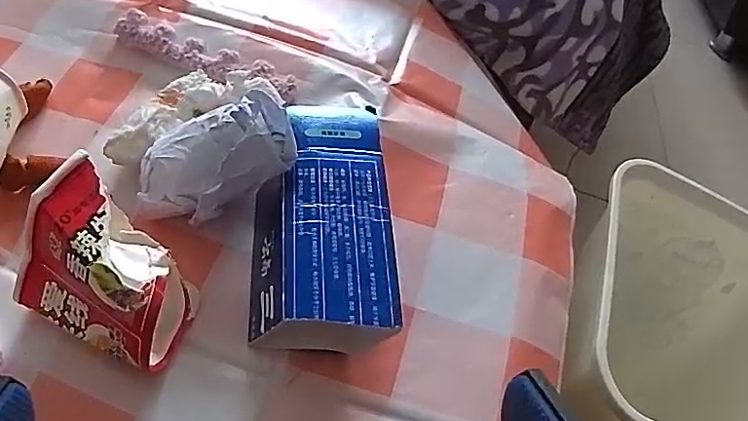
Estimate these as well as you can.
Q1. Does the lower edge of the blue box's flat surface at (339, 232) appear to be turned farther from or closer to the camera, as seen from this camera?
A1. Closer to the camera

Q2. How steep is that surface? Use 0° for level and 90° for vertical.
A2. 2 degrees

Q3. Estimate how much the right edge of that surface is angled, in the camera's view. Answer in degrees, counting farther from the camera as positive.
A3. 8

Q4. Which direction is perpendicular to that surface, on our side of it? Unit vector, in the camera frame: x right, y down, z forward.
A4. x=0.15, y=-0.62, z=-0.77

